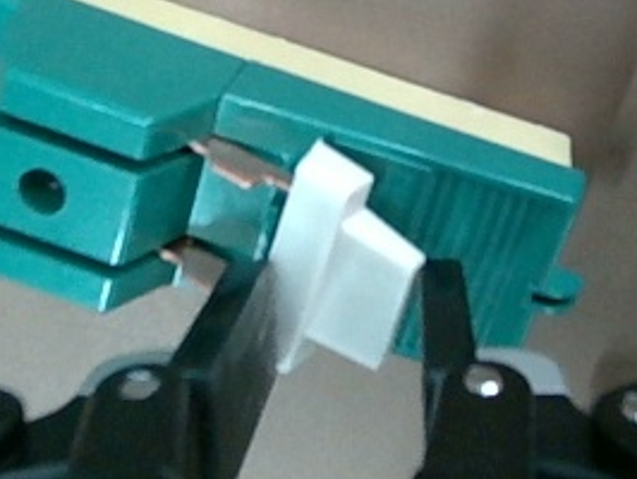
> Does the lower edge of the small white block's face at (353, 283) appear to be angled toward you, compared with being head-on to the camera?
no
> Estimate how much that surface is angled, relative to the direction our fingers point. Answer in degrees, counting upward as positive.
-6
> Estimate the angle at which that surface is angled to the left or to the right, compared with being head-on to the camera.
13° to the left
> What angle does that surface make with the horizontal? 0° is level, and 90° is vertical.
3°
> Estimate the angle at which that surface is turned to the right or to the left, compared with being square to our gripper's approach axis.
10° to the left
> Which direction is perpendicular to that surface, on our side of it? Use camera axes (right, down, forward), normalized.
x=-0.23, y=0.47, z=-0.85
